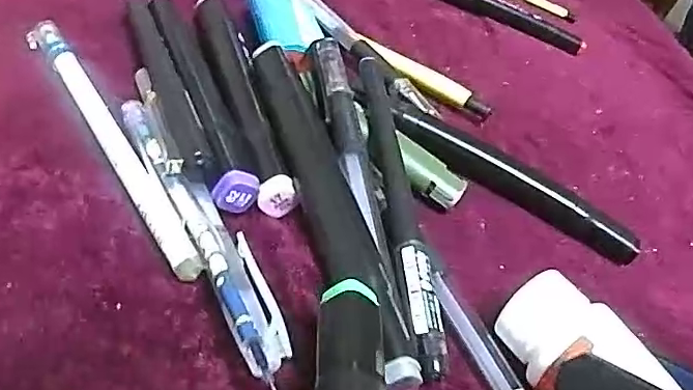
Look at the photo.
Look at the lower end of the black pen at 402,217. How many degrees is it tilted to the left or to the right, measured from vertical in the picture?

To the right by 12 degrees.

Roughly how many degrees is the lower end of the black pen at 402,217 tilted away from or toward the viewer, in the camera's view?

Toward the viewer by 45 degrees.

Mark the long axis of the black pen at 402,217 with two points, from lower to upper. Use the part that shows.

435,380 and 364,56

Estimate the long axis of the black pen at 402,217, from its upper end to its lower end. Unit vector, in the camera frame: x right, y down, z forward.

[0.11, 0.71, -0.69]

